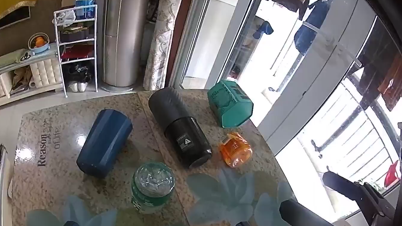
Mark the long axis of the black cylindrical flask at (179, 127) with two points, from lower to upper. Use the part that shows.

(201, 165) and (156, 90)

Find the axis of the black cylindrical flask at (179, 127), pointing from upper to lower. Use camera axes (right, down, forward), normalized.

x=0.50, y=0.73, z=-0.46

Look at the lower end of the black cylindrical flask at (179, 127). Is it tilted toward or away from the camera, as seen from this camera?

Toward

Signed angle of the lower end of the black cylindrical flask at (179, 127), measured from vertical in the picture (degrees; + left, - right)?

-31

